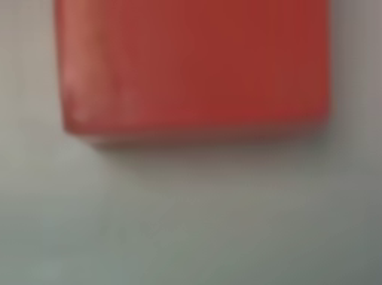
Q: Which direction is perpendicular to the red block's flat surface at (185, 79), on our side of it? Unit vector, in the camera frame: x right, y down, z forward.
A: (0.01, -0.03, -1.00)
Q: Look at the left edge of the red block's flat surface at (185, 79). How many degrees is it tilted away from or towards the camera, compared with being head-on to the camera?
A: 0 degrees.
